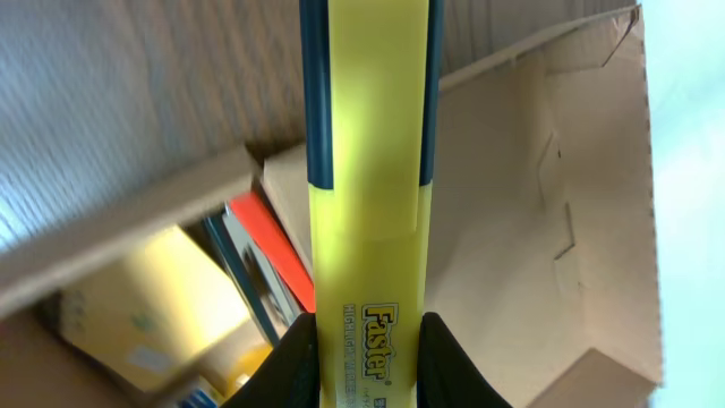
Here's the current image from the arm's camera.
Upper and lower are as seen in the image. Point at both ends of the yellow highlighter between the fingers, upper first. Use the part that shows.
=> 368,0 and 364,407
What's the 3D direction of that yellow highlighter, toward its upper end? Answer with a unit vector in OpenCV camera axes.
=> (0.01, -0.93, -0.36)
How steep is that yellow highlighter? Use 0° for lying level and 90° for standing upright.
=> 5 degrees
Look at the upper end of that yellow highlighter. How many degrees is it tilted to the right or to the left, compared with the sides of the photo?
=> 1 degree to the right
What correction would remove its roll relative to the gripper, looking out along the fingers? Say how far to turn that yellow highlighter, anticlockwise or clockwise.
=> 0 degrees
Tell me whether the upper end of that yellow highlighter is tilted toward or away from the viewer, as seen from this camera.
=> toward the viewer
